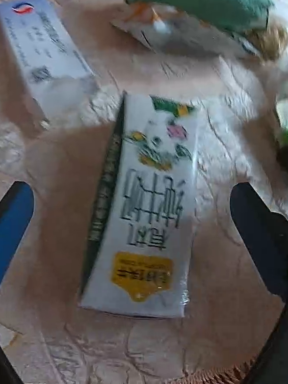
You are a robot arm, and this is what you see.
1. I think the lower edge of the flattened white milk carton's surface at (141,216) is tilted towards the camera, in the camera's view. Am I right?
yes
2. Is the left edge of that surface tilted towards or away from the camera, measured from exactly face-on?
towards
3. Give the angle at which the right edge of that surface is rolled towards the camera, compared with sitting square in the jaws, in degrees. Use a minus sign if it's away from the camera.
-10
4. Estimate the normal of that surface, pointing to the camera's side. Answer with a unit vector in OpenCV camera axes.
[0.23, -0.27, -0.93]
